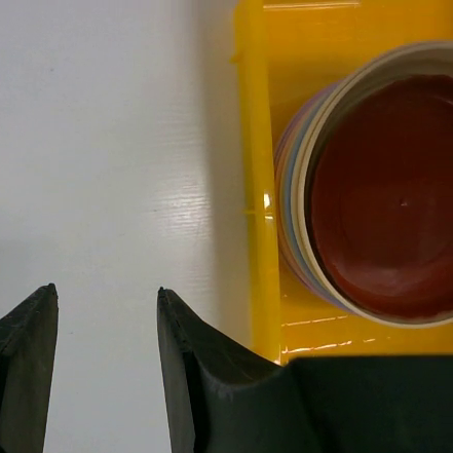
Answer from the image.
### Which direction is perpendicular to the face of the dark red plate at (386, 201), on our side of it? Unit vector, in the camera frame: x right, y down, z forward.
x=0.35, y=0.08, z=-0.93

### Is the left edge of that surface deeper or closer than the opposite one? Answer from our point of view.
closer

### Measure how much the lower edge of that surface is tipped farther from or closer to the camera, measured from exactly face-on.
3° farther from the camera

